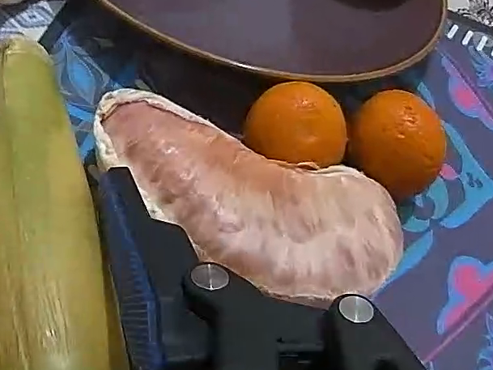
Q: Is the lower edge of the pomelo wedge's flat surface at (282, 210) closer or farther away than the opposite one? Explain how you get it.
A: Normal (right, down, forward): (0.38, -0.54, -0.75)
Result: closer
